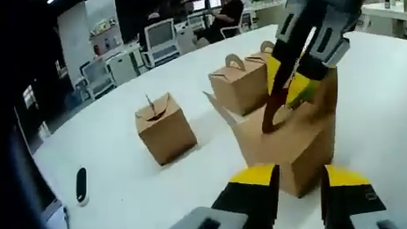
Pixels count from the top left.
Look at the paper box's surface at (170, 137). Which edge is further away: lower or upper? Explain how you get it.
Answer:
Normal (right, down, forward): (0.40, 0.36, -0.84)
Result: Lower
